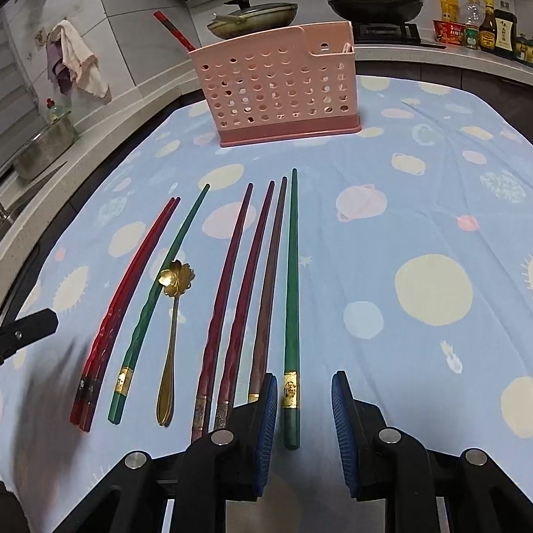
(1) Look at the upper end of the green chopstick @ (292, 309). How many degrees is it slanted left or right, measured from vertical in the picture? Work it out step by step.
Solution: Ends: upper (295, 168); lower (291, 449)
Result: 1 degree right
